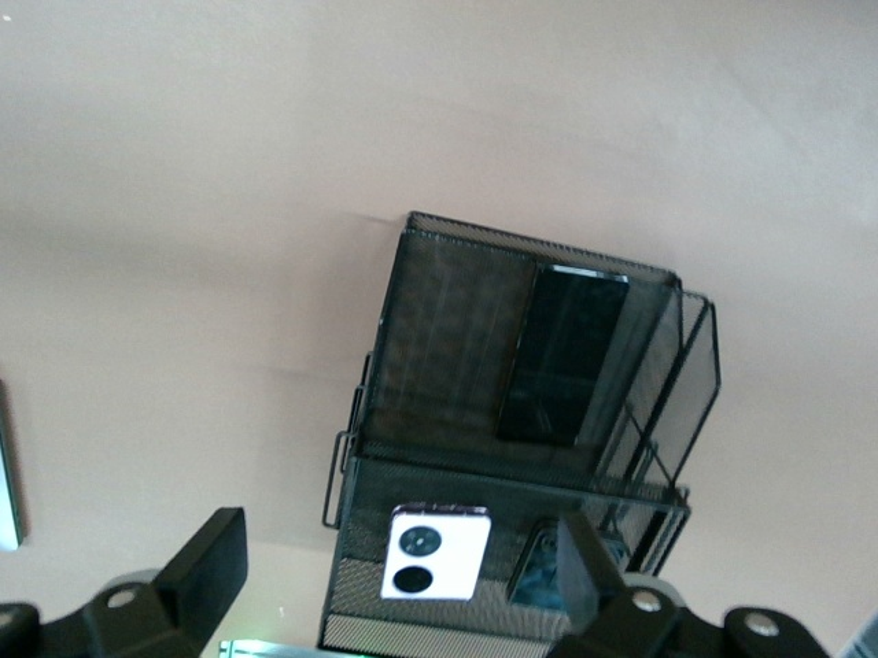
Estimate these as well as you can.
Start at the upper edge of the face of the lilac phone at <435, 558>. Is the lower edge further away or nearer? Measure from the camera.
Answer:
further away
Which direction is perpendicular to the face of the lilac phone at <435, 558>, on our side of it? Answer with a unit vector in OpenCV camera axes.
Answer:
x=0.09, y=0.38, z=-0.92
